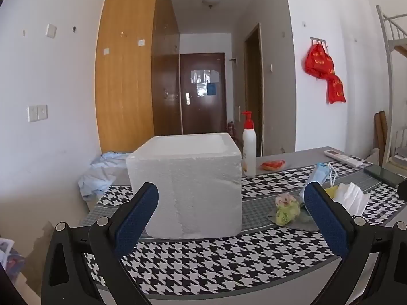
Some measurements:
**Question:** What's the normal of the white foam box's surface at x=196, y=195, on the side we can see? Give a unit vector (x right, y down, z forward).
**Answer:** x=0.03, y=0.30, z=-0.95

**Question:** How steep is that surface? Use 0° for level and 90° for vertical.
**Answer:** 90°

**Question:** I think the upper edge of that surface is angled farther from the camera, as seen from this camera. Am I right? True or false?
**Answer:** false

